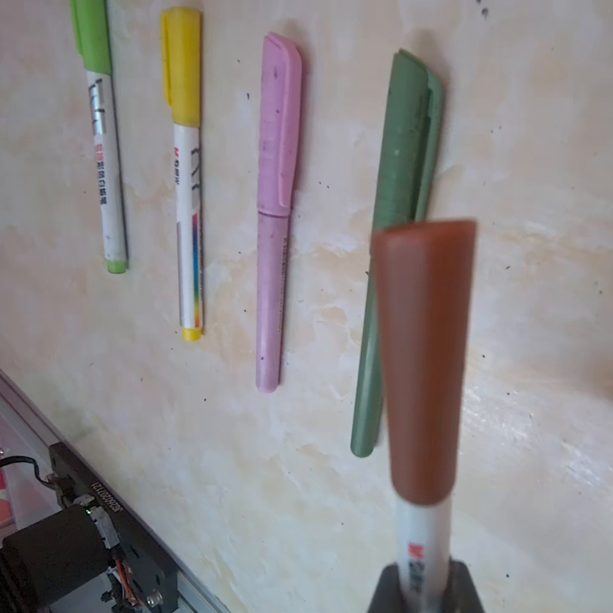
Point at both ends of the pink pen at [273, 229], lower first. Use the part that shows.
[266, 392] and [282, 35]
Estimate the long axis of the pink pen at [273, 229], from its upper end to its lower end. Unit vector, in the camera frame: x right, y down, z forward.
x=-0.09, y=0.91, z=0.40
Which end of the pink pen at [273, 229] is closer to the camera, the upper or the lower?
Upper.
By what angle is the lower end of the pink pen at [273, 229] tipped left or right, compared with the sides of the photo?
Left by 3°.
